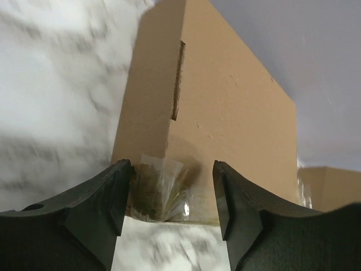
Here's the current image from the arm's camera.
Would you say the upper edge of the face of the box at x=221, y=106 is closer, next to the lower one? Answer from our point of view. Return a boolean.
false

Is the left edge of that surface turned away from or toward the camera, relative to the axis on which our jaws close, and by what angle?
toward by 46 degrees

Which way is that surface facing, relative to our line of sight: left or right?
right

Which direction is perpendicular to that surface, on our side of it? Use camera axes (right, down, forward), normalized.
(0.72, -0.11, -0.69)

